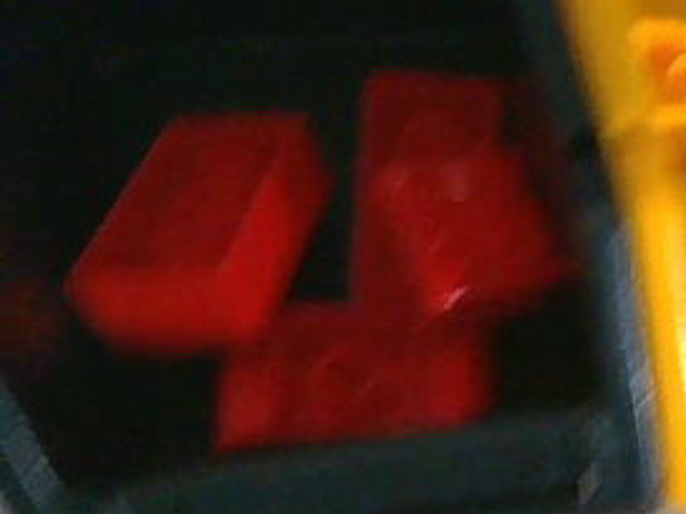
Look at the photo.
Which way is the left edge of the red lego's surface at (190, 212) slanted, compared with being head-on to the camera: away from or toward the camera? away
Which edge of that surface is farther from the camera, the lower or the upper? upper
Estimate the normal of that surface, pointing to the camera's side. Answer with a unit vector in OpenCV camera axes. (-0.14, -0.76, -0.64)
